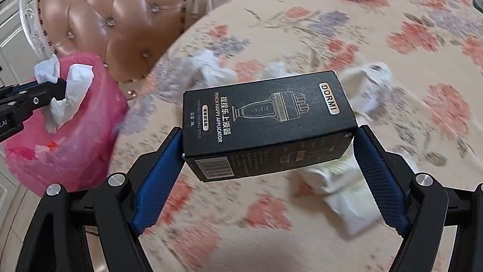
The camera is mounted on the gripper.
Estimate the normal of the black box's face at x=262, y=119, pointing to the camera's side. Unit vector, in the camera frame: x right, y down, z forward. x=-0.11, y=-0.46, z=-0.88
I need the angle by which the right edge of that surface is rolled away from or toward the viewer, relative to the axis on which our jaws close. Toward by 1°.
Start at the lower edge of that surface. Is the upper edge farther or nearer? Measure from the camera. Farther.
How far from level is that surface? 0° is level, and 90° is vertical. 8°.
